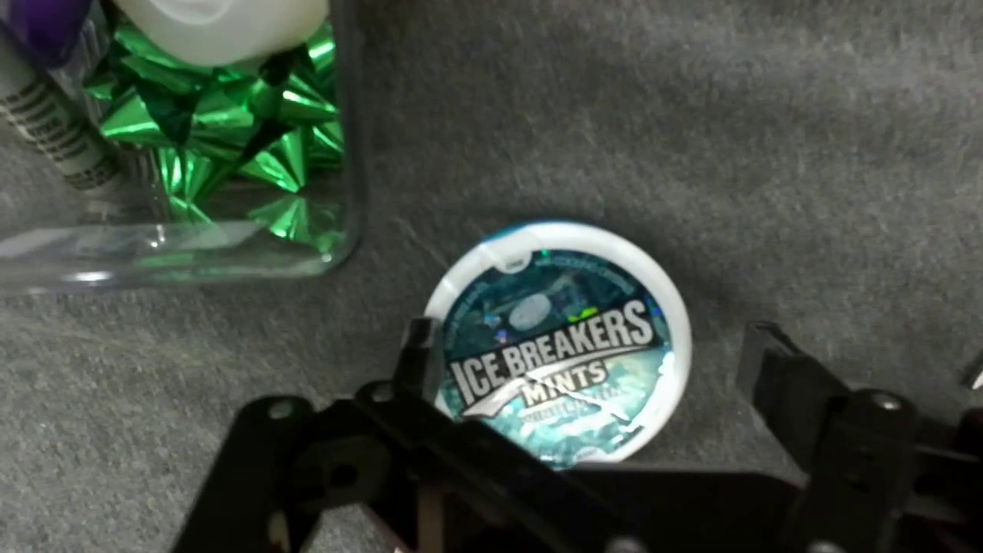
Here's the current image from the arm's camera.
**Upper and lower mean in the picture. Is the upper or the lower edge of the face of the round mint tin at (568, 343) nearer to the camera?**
Upper.

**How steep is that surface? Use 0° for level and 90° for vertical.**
4°.

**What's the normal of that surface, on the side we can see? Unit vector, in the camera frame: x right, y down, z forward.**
(-0.02, 0.23, -0.97)

